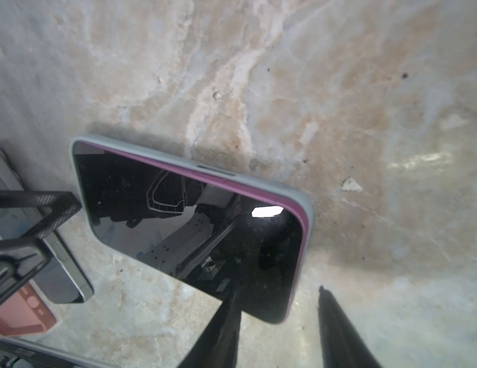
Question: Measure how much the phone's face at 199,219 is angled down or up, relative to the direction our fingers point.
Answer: up by 6°

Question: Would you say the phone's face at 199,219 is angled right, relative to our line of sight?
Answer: no

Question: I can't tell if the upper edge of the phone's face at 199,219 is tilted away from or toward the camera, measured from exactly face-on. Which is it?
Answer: toward

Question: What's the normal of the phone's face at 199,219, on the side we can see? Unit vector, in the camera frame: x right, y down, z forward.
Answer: x=-0.49, y=0.33, z=-0.81

